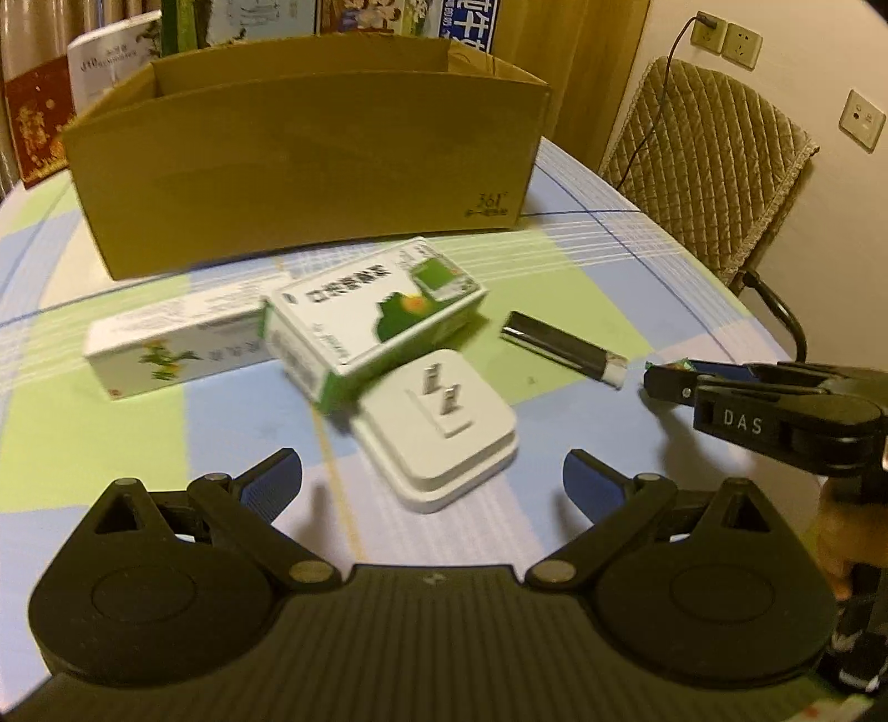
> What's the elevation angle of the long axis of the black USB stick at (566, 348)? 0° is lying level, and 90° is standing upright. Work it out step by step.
Ends: right (626, 377); left (504, 320)
Axis, left to right (right, down, forward): x=0.88, y=0.42, z=-0.21
Up: x=0.13, y=-0.64, z=-0.75
Result: 0°
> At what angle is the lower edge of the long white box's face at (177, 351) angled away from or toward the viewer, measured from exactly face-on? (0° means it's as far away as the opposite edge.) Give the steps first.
Normal (right, down, forward): x=0.44, y=0.66, z=-0.61
Result: away by 40°
